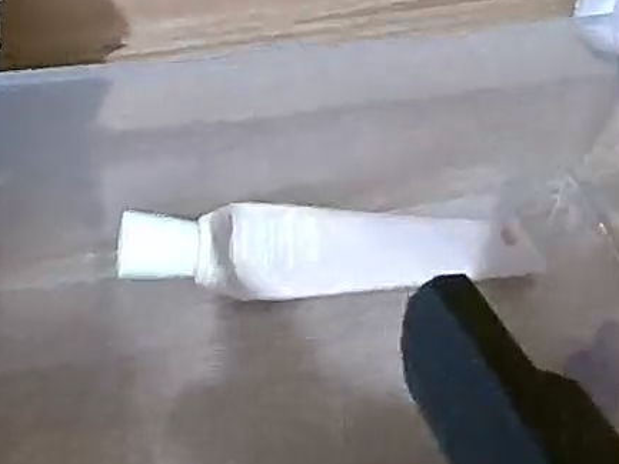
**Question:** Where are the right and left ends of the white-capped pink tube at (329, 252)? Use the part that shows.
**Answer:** (541, 246) and (115, 250)

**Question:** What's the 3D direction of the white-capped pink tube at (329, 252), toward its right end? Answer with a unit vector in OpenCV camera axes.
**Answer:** (0.95, 0.01, 0.30)

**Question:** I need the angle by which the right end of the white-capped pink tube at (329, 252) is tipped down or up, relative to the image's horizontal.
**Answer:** 0°.

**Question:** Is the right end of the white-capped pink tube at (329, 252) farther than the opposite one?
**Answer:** Yes.

